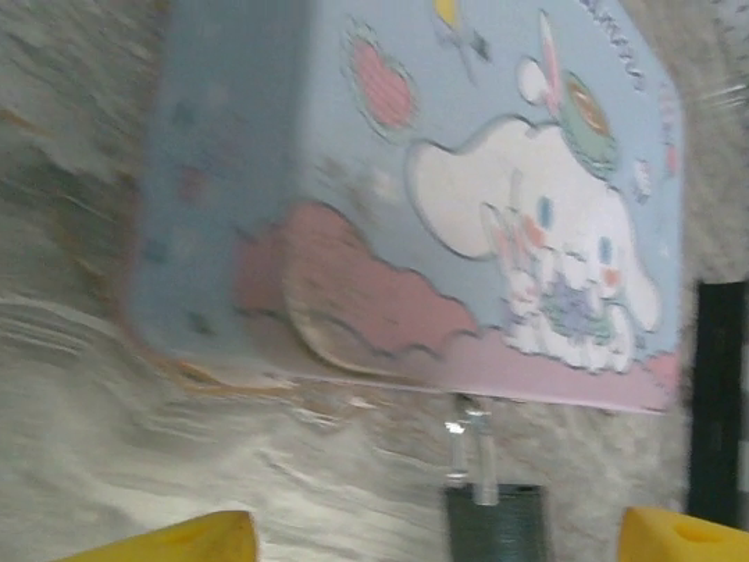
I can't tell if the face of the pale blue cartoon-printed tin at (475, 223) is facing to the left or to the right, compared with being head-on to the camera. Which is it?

Right.

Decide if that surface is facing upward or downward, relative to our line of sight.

Up.

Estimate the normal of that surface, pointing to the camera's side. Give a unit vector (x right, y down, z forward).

(0.66, -0.10, -0.74)

